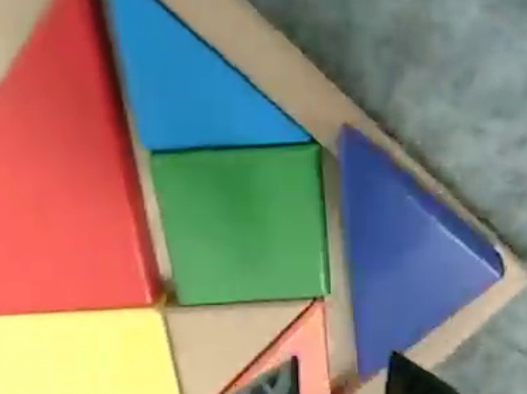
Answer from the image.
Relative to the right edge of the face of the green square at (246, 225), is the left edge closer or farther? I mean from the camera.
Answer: Farther
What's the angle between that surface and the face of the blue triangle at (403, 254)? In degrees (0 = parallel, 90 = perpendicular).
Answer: 3°
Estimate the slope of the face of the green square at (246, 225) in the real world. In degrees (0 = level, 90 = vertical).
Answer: 1°
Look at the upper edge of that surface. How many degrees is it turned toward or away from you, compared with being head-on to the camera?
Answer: Toward by 23°
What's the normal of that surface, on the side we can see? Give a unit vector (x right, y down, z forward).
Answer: x=-0.13, y=0.35, z=-0.93
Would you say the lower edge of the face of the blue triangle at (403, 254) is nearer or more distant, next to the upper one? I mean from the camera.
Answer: More distant
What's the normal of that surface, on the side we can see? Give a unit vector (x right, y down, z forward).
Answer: x=-0.16, y=0.38, z=-0.91
